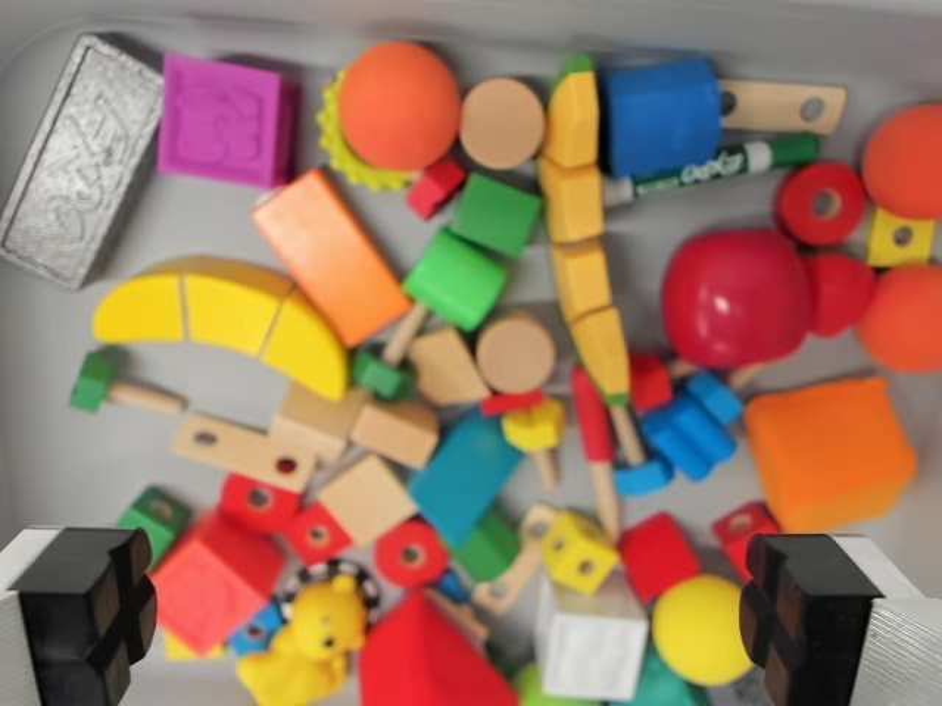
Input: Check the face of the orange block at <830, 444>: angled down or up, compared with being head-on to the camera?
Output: Up
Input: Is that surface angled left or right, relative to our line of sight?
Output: Right
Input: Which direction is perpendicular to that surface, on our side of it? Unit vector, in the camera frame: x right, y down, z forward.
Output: [0.07, -0.37, -0.93]
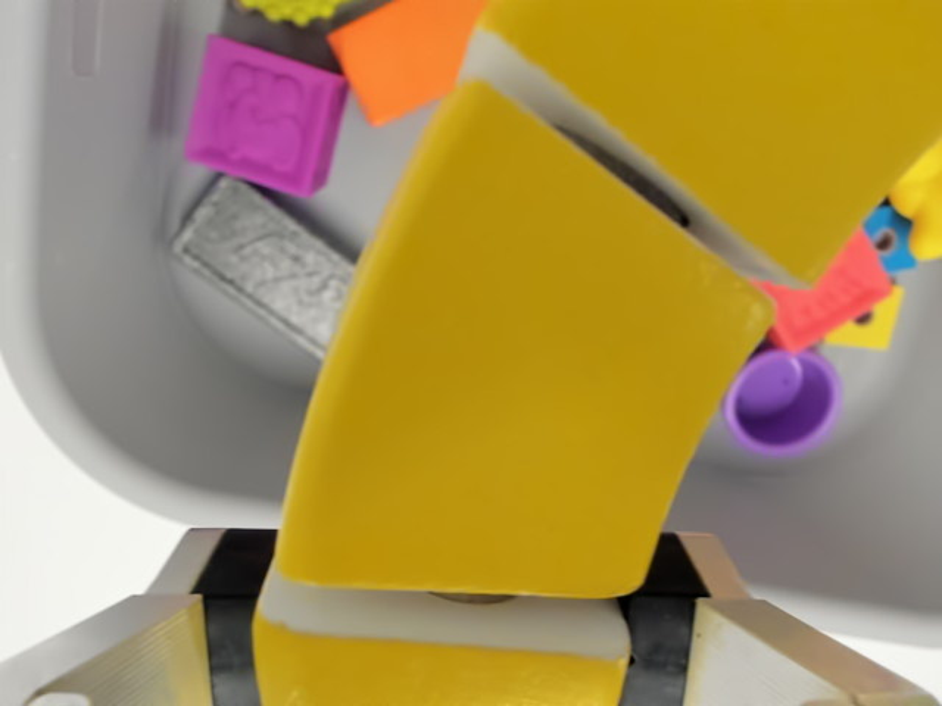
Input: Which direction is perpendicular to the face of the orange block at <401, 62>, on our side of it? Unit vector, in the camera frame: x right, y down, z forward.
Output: [0.04, 0.33, -0.94]
